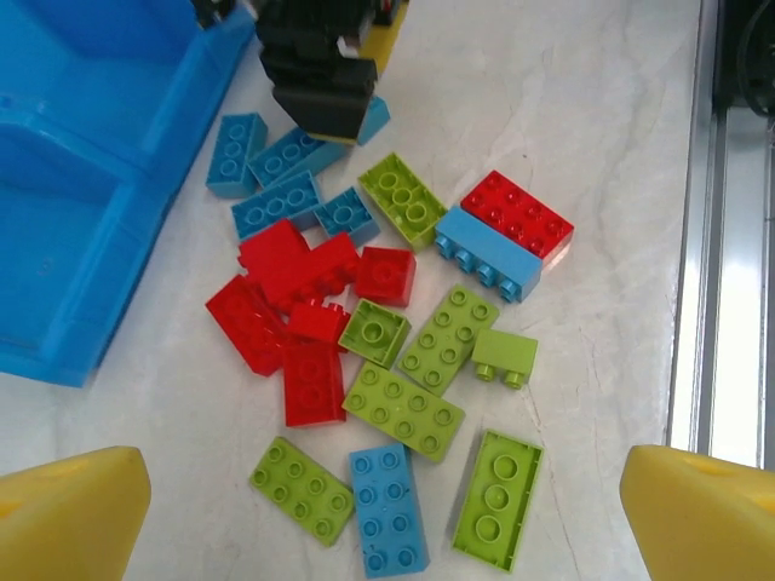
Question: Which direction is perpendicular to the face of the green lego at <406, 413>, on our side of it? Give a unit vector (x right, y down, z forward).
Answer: [-0.22, -0.33, -0.92]

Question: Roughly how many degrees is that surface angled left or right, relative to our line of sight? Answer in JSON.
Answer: {"direction": "left", "degrees": 11}

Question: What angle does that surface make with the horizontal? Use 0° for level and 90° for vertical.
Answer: 0°.

